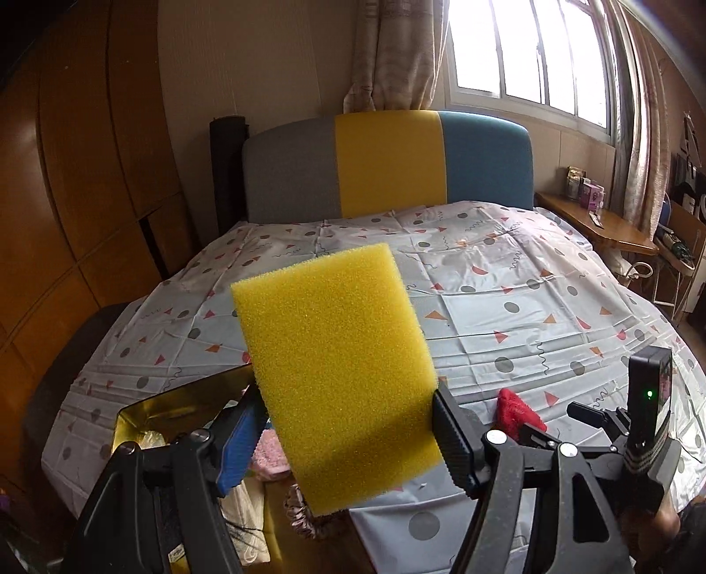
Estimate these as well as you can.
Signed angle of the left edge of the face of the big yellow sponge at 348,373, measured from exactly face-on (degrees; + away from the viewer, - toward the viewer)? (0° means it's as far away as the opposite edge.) -9
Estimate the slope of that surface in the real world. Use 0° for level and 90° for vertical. 48 degrees
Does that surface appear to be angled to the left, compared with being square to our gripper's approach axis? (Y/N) N
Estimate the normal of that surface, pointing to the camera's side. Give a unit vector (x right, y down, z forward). x=0.17, y=-0.18, z=-0.97
